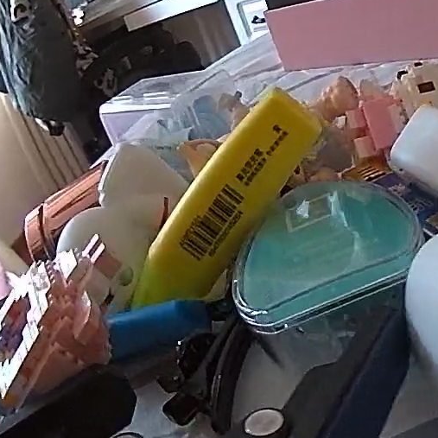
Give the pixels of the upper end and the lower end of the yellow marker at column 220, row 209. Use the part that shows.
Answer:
column 304, row 104 and column 146, row 319
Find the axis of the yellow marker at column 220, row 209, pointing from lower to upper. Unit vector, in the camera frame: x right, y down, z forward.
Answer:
[0.56, -0.69, -0.46]
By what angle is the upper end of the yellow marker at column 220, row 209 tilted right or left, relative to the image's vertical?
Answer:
36 degrees right
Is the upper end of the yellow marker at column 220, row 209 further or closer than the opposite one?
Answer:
closer
